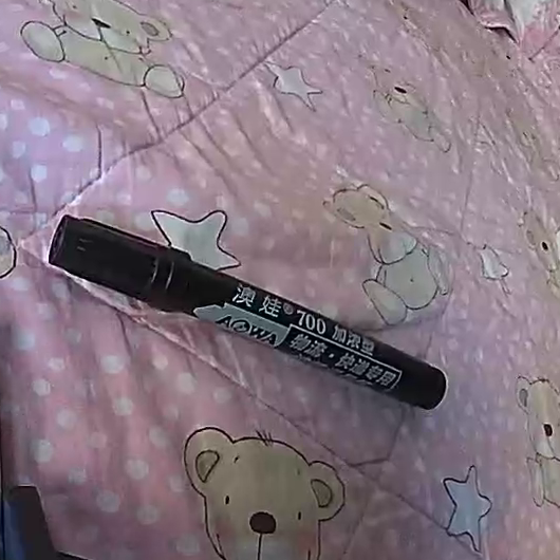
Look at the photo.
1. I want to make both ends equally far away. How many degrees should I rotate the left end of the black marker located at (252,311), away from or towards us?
turn it away from us by 30 degrees
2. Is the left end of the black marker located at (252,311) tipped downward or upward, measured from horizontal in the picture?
upward
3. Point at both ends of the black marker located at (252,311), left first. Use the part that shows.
(54,235) and (443,397)
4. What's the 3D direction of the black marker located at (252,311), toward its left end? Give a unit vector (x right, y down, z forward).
[-0.82, -0.34, -0.47]
